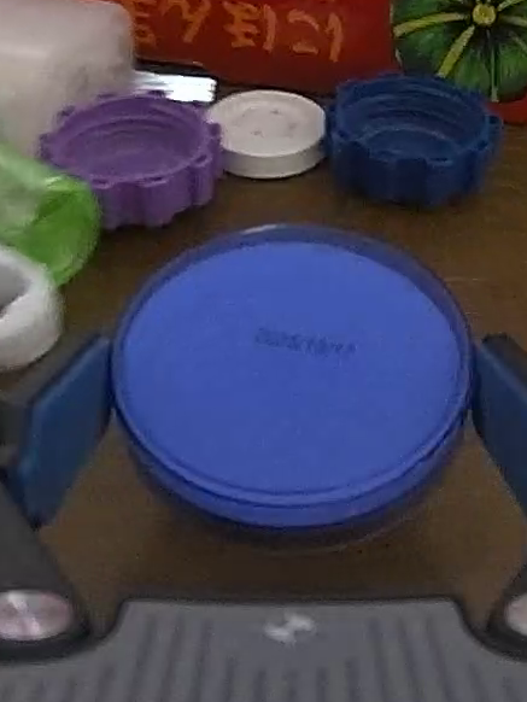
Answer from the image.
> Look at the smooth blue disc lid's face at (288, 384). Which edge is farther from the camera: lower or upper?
Upper
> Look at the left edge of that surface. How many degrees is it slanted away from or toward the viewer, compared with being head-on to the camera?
1 deg away
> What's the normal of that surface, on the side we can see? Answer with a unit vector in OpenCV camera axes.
[-0.04, -0.63, -0.78]
